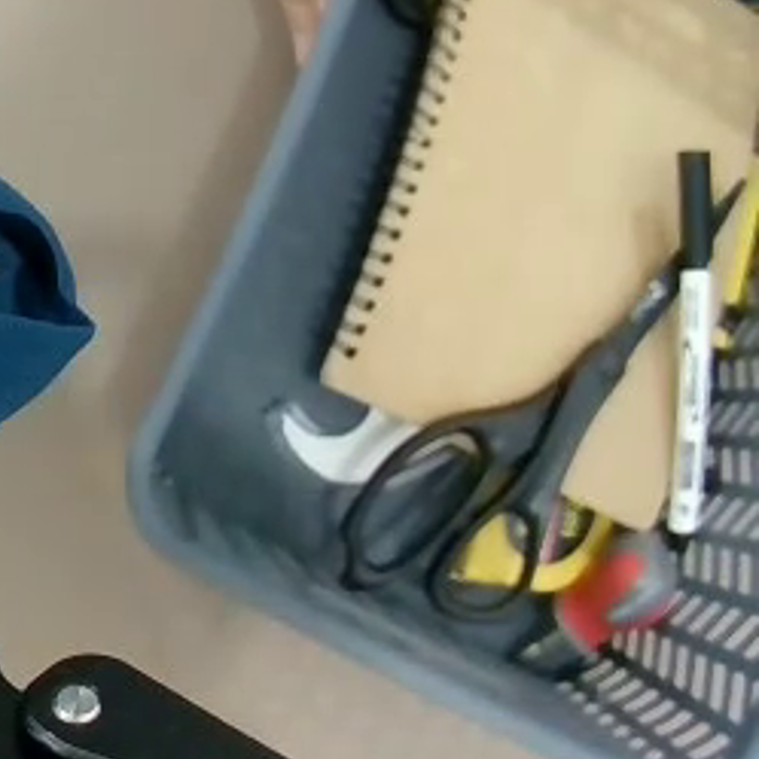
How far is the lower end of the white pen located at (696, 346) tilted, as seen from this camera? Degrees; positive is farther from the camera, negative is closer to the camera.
5
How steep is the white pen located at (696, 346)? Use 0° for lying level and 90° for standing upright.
8°
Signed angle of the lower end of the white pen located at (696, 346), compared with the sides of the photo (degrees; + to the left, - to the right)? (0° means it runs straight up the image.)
2
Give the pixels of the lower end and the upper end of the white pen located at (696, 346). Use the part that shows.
(680, 538) and (695, 153)
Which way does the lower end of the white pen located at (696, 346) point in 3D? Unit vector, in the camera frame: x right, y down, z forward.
[-0.02, 0.99, 0.11]
